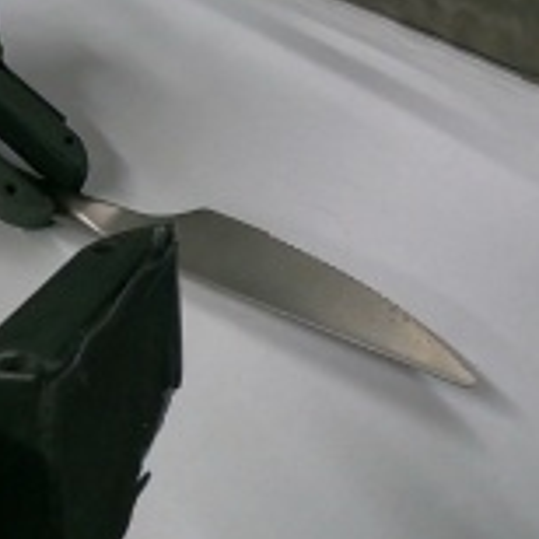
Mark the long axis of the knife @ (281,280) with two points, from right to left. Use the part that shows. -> (482,370) and (74,186)
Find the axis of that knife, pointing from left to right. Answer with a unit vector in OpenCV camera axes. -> x=0.73, y=0.33, z=-0.59
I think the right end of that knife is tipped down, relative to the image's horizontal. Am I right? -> Yes.
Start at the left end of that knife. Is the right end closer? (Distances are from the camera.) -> Yes.
